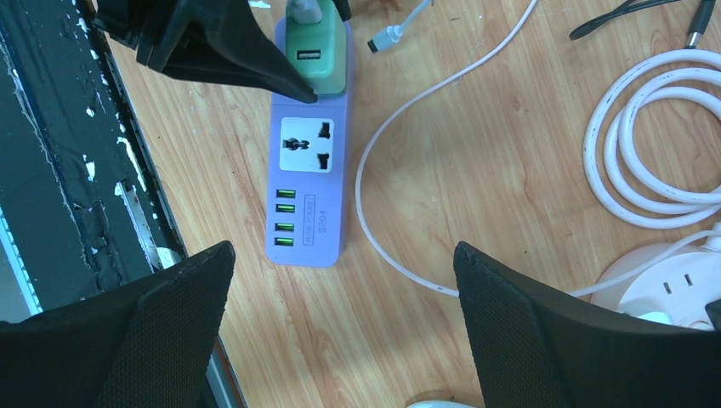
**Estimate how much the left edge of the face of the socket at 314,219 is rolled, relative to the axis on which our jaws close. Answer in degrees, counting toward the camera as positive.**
-2

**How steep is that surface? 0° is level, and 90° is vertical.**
5°

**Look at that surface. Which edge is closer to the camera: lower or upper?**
The upper edge

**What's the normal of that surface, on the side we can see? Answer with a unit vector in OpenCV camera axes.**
x=-0.03, y=0.15, z=-0.99

